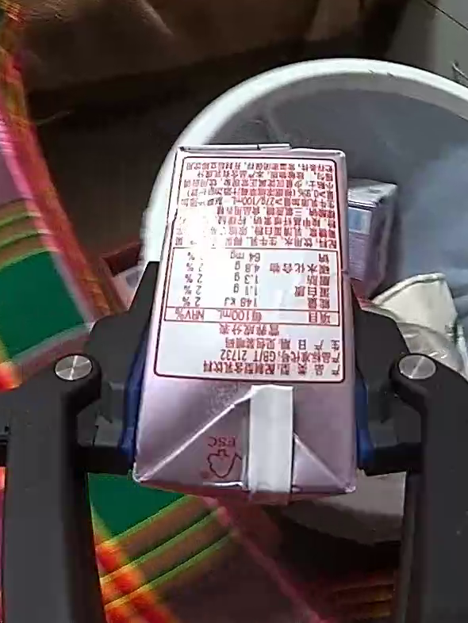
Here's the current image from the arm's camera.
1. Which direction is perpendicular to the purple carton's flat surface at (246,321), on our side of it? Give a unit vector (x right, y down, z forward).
[-0.06, -0.28, -0.96]
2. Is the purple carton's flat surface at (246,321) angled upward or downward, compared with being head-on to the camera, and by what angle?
upward by 15 deg
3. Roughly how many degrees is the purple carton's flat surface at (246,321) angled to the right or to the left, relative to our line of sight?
to the left by 2 deg
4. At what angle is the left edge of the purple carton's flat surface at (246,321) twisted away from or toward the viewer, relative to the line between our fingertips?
away from the viewer by 3 deg
